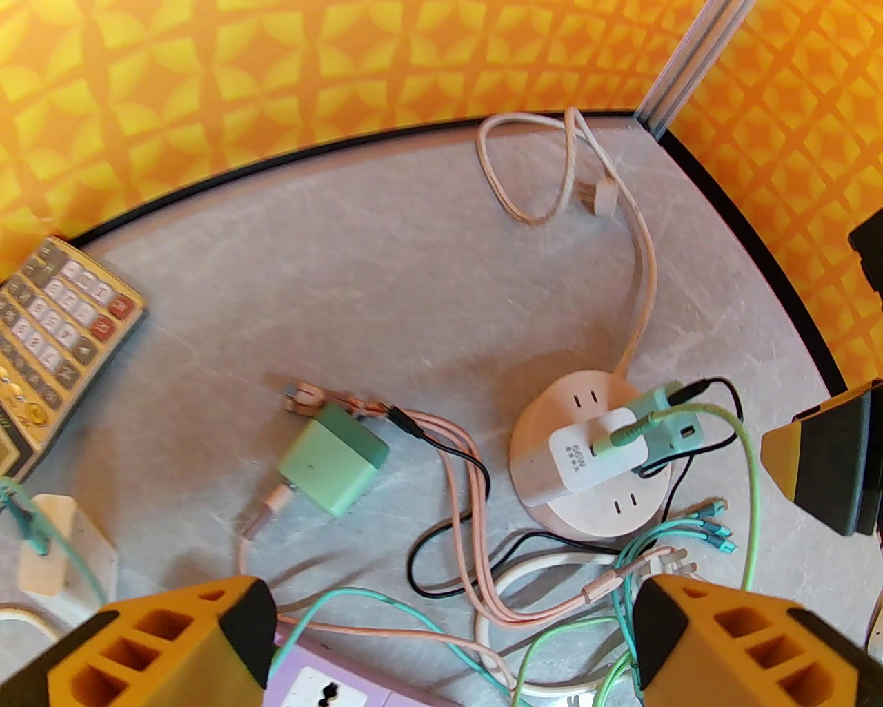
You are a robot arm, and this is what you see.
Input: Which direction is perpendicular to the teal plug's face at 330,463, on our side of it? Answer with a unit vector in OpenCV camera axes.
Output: x=0.22, y=-0.40, z=-0.89
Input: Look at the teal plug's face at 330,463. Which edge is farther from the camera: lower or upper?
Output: upper
